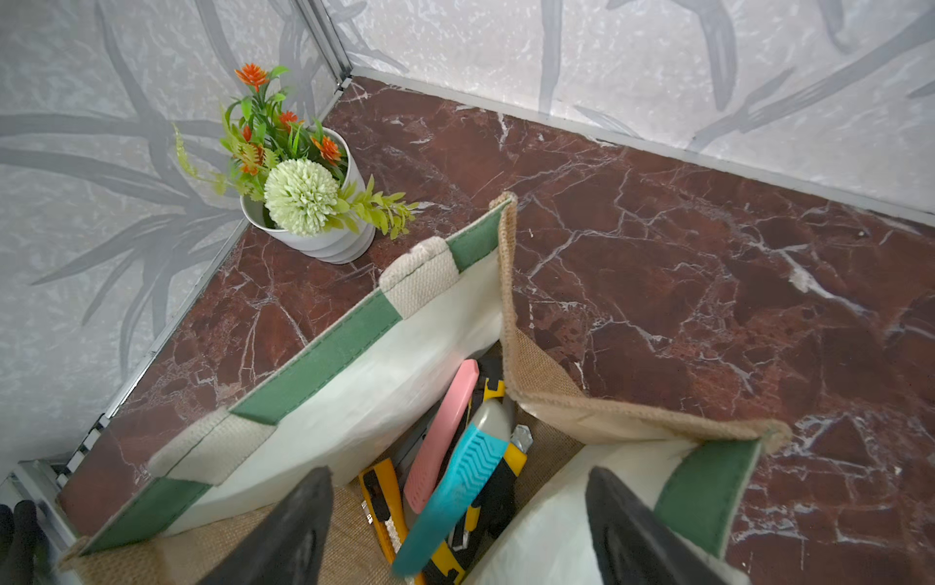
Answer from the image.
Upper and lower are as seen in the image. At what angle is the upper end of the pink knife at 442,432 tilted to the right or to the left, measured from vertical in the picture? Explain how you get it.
Ends: upper 474,359; lower 404,517
Result: To the right by 24°.
